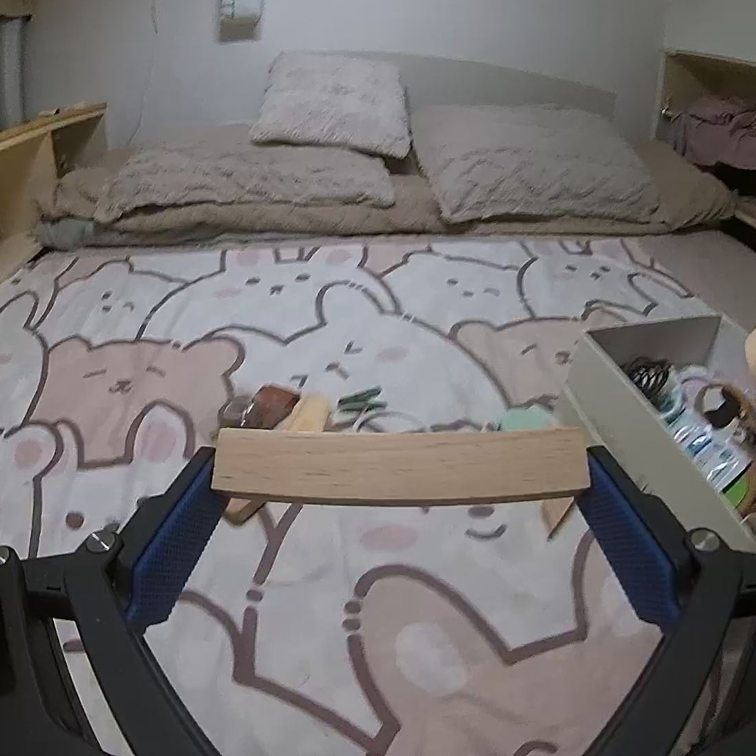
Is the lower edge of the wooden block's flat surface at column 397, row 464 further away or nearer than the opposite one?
nearer
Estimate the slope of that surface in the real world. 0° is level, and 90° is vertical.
24°
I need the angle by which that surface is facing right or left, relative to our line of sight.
3° left
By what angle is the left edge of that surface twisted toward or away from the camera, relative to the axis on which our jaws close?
3° away
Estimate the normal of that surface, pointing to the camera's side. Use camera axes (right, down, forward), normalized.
(-0.08, -0.45, -0.89)
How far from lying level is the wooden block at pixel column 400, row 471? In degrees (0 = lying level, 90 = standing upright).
5°
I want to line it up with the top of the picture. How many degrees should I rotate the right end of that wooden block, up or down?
turn it 1° up
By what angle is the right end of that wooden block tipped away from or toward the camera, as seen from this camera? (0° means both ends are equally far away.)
3° toward
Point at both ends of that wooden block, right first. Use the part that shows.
column 587, row 464 and column 213, row 459
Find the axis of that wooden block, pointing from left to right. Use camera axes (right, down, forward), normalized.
(0.99, 0.01, -0.10)
